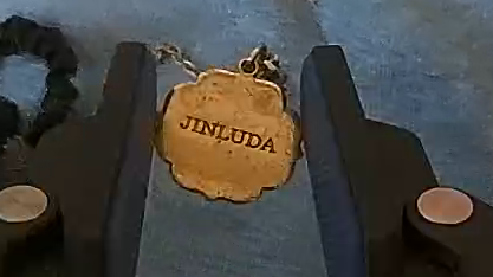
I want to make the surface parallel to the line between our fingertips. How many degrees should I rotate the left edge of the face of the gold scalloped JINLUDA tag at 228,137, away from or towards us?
turn it 5° towards us
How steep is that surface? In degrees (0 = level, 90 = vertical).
19°
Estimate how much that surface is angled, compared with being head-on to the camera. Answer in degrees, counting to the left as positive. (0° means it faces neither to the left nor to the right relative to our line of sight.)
4
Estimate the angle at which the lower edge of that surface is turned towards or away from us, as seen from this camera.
5° towards us
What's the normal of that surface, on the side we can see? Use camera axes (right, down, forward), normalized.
[-0.05, -0.08, -1.00]
